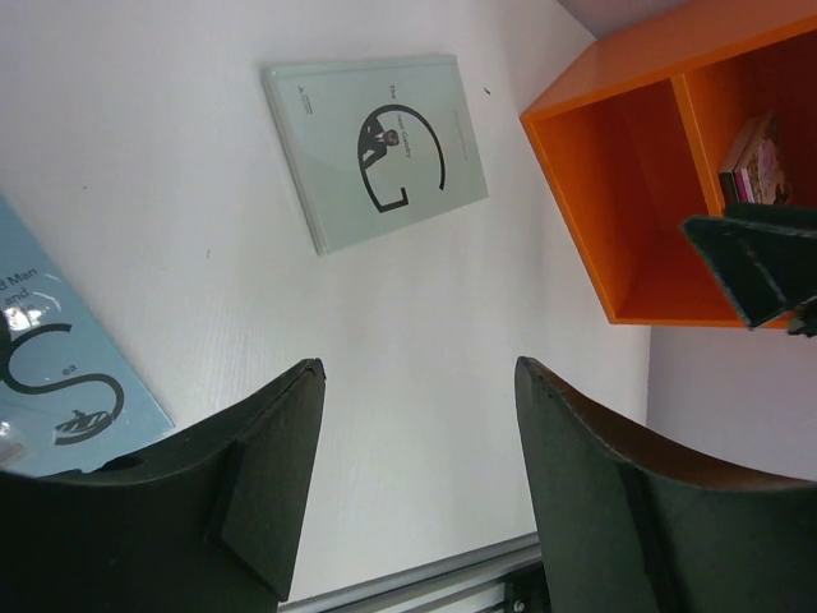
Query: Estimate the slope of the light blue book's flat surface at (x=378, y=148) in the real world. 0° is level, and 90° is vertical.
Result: 1 deg
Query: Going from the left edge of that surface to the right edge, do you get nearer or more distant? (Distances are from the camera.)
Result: more distant
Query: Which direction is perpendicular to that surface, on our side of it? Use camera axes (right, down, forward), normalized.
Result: x=0.64, y=0.00, z=-0.77
